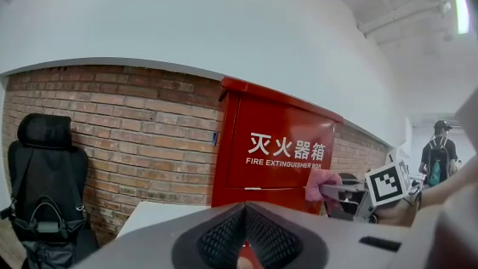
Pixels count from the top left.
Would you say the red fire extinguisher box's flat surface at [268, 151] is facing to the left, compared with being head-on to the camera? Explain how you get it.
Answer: Normal (right, down, forward): (0.23, 0.03, -0.97)
Result: no
